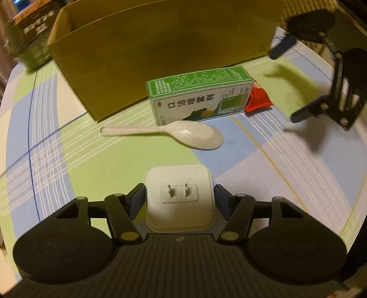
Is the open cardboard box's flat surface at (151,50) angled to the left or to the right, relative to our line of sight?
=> to the right
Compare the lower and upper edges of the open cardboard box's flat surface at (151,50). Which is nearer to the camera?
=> the upper edge
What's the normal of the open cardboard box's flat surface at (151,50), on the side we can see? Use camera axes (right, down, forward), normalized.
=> x=0.49, y=0.80, z=-0.35
